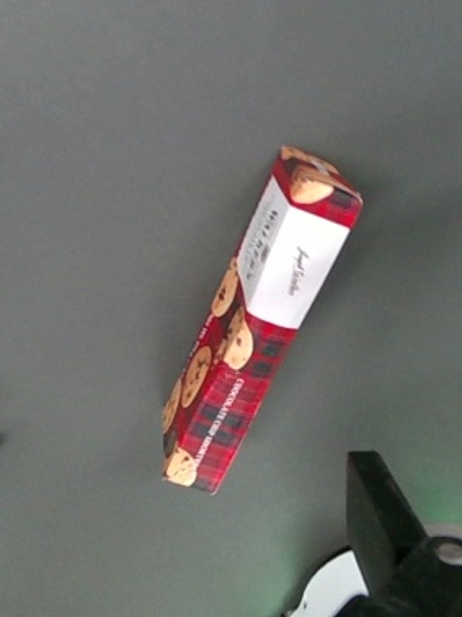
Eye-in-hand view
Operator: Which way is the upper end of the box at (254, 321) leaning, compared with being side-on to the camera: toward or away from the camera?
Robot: toward the camera
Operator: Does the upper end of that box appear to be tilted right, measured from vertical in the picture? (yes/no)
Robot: yes
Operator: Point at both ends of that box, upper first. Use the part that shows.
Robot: (328, 161) and (177, 485)
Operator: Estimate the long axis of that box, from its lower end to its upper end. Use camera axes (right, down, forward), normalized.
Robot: [0.38, -0.84, -0.39]
